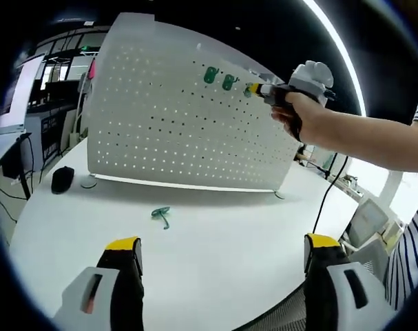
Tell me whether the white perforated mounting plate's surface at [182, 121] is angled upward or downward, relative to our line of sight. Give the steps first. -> Normal (right, down, forward): x=0.33, y=0.43, z=-0.84
Result: Down.
